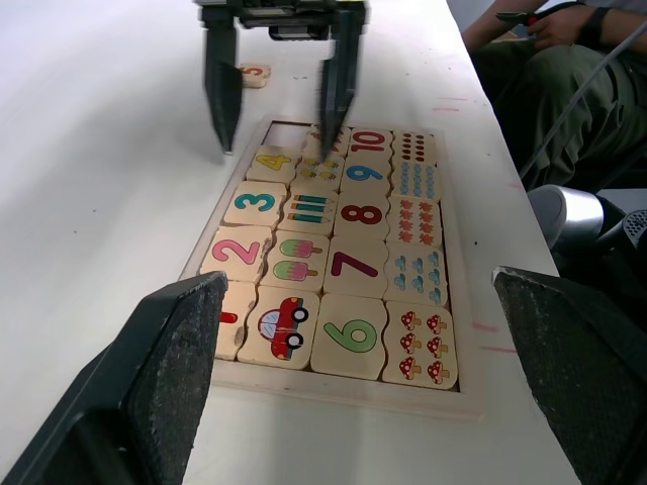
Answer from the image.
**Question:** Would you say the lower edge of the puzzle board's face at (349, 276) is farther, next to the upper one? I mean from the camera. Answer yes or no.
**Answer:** no

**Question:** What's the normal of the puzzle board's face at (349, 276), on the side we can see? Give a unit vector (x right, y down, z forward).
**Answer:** [0.04, -0.70, -0.72]

